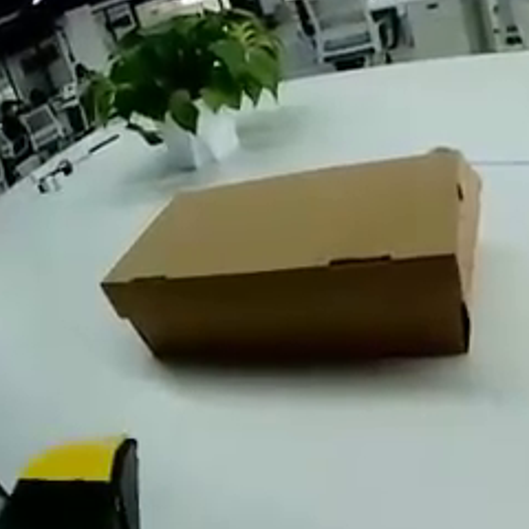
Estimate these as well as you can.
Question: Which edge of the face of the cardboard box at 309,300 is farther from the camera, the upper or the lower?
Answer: The lower edge

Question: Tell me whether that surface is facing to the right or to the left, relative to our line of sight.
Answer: To the left

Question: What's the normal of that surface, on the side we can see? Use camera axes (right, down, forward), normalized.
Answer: [-0.33, 0.64, -0.70]

